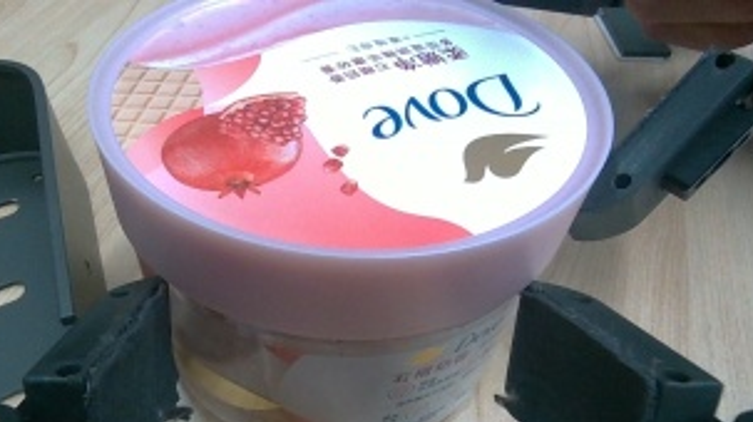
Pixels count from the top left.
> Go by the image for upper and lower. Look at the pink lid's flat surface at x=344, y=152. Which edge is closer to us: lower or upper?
Lower
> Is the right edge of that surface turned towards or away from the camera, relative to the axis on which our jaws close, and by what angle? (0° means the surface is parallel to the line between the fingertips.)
0 degrees
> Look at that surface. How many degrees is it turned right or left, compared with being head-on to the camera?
Right by 5 degrees
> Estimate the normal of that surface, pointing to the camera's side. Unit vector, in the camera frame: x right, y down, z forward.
(0.11, -0.70, -0.70)
